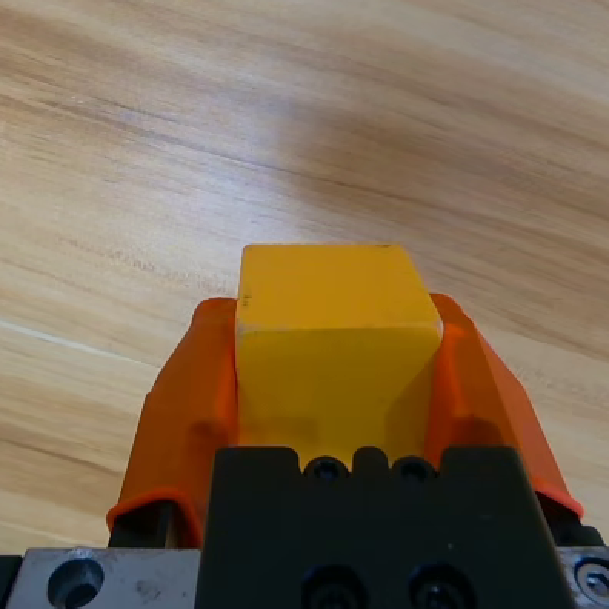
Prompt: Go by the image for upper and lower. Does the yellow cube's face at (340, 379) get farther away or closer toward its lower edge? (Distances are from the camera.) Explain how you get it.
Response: Normal (right, down, forward): x=0.05, y=0.48, z=-0.88
Result: Farther away.

